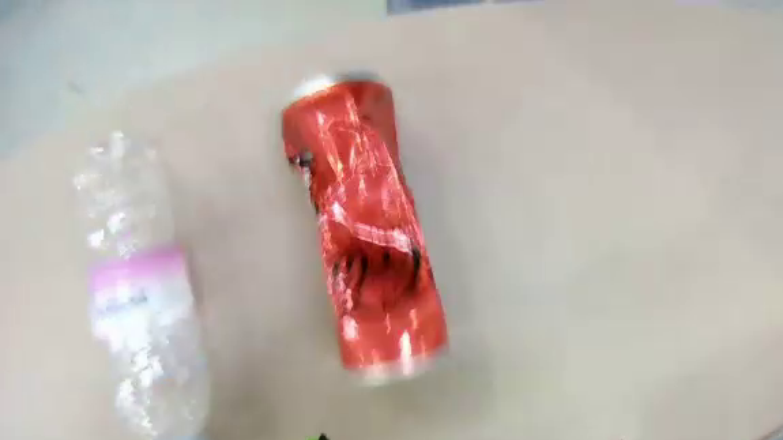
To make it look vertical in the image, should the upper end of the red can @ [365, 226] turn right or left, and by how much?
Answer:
turn it 15° right
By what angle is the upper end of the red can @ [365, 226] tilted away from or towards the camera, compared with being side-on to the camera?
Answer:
5° away
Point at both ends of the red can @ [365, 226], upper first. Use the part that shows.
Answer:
[325, 76] and [407, 375]
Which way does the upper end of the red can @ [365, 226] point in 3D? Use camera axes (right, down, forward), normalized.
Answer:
[-0.27, -0.96, 0.08]
